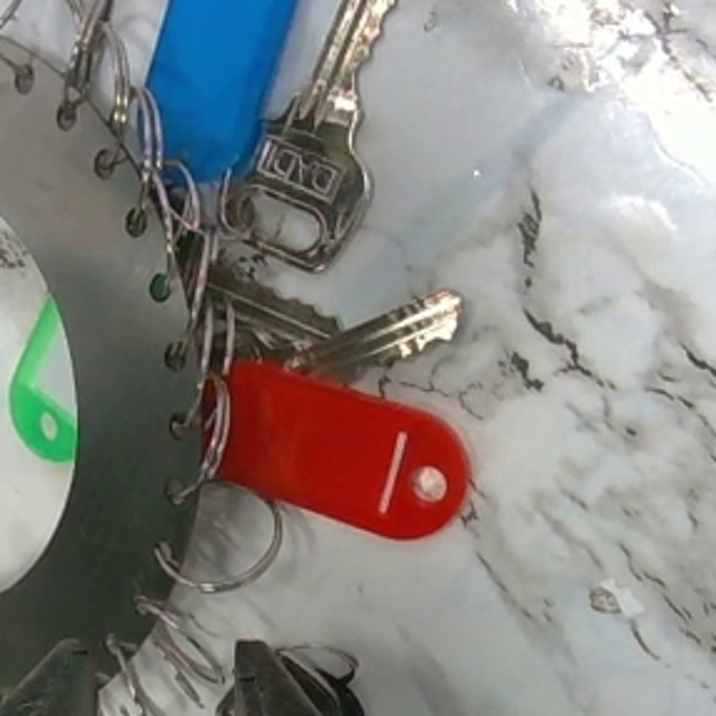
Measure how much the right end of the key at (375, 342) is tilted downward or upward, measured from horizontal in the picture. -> 20 deg up.
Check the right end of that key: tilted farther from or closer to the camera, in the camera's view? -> Closer.
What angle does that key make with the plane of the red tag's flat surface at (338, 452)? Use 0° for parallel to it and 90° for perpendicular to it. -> 4 deg.
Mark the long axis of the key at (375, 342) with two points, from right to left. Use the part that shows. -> (464, 309) and (289, 373)
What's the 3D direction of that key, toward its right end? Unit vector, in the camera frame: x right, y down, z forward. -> (0.89, -0.31, -0.35)
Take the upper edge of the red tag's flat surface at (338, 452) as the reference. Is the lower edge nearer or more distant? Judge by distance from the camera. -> More distant.
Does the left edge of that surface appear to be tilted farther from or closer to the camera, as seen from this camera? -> Farther.
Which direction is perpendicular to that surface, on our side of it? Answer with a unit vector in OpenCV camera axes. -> (-0.26, 0.09, -0.96)
